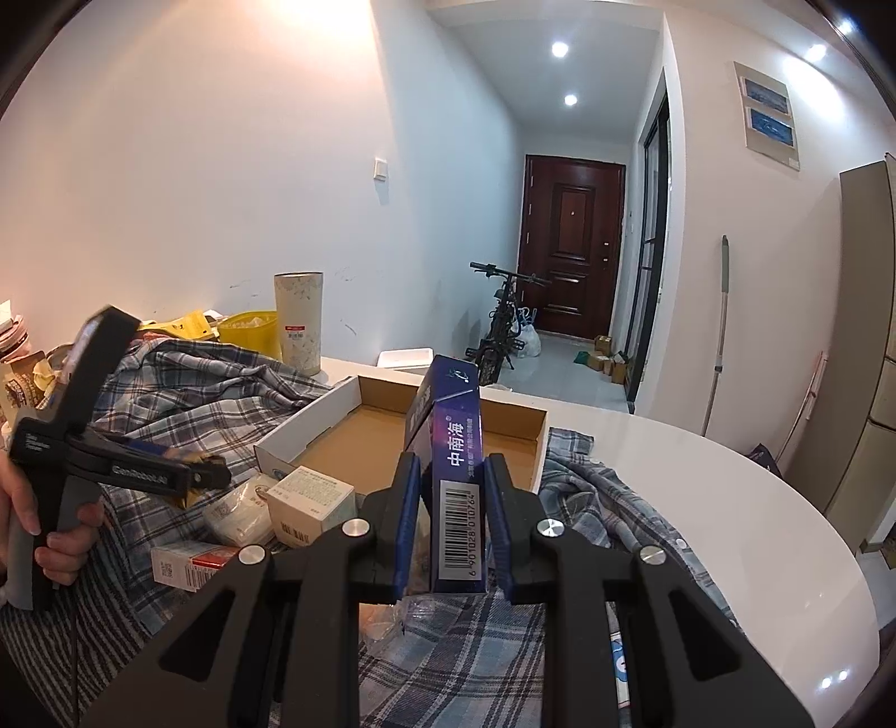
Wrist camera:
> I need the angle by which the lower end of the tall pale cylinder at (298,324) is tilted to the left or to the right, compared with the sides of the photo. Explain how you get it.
Ends: lower (301,377); upper (298,271)
Result: Right by 2 degrees
